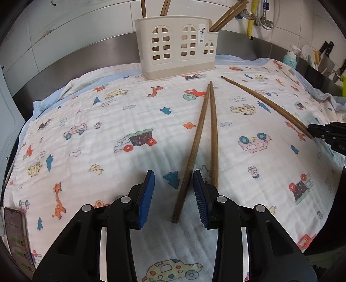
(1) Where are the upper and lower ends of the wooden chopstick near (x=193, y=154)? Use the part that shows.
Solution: (x=209, y=84) and (x=173, y=222)
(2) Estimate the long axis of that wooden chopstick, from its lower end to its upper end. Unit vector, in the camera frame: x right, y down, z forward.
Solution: x=0.30, y=-0.75, z=0.59
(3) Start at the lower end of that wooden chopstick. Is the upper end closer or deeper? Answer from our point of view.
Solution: deeper
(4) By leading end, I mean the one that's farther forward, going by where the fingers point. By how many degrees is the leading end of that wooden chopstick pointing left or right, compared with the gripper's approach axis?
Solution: right by 21°
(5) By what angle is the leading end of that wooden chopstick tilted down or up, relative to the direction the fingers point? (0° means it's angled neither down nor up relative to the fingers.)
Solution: up by 36°
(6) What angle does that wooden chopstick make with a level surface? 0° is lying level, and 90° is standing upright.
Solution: 0°
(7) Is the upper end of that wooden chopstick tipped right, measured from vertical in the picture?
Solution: yes
